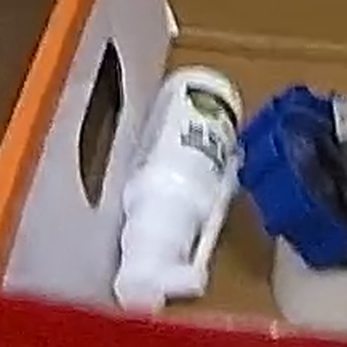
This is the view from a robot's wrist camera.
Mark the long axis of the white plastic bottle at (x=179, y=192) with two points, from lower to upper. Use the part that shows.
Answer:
(x=148, y=315) and (x=210, y=68)
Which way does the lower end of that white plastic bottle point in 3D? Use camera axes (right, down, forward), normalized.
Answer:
[-0.18, 0.71, -0.68]
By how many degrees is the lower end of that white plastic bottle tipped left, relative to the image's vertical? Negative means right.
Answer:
14
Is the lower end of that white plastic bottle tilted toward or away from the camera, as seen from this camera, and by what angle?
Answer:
43° toward the camera
